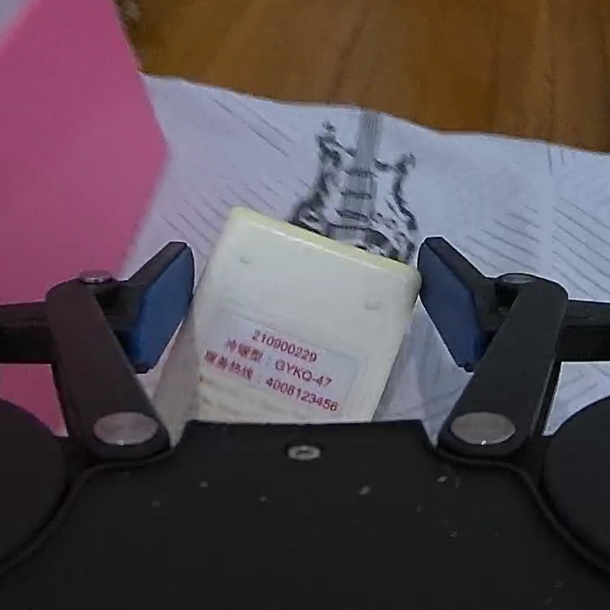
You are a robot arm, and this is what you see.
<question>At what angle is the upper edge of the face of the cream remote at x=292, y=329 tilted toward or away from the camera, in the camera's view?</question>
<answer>0°</answer>
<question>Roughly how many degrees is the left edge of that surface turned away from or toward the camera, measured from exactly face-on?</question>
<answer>Away by 7°</answer>
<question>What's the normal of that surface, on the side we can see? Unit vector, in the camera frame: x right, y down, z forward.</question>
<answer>(-0.11, -0.03, -0.99)</answer>
